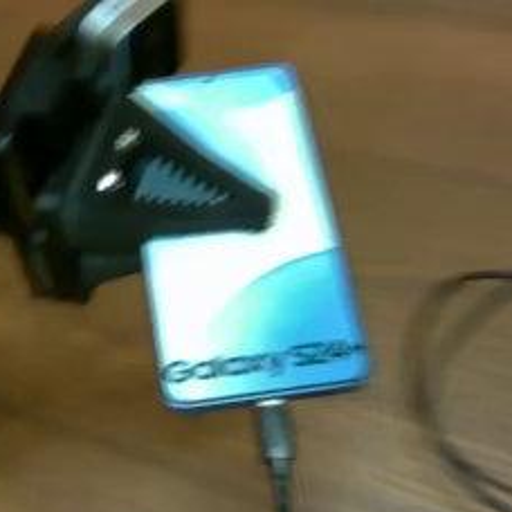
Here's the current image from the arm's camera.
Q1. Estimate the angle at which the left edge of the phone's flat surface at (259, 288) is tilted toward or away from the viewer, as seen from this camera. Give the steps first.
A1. Normal (right, down, forward): (0.07, -0.51, -0.86)
Result: 5 deg toward

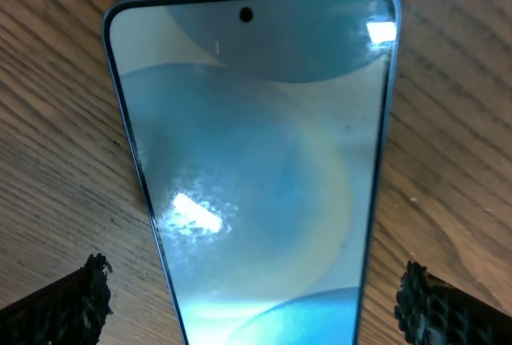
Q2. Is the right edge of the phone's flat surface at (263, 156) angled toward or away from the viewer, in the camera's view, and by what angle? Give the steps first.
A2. Normal (right, down, forward): (-0.03, 0.45, -0.89)
Result: 0 deg

